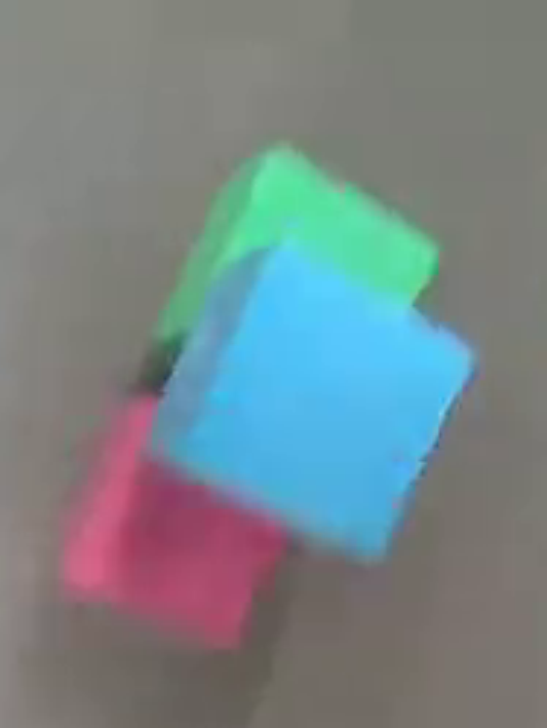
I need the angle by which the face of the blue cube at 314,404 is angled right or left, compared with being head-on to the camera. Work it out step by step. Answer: Normal (right, down, forward): [0.29, -0.10, -0.95]
Result: right by 19 degrees
